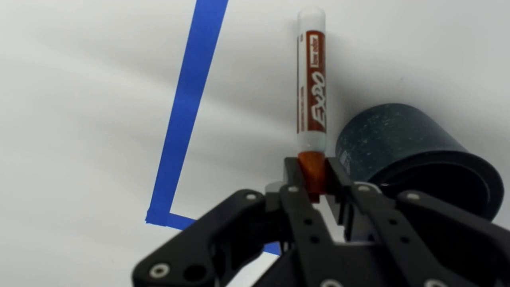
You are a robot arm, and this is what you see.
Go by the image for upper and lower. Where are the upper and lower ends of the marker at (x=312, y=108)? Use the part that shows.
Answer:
(x=311, y=6) and (x=313, y=201)
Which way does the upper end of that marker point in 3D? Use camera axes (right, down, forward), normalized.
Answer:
x=0.04, y=-0.97, z=0.25
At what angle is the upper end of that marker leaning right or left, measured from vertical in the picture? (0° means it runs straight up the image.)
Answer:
Left by 1 degree.
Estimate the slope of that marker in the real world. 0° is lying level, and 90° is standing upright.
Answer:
45 degrees.
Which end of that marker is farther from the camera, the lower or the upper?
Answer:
Upper.
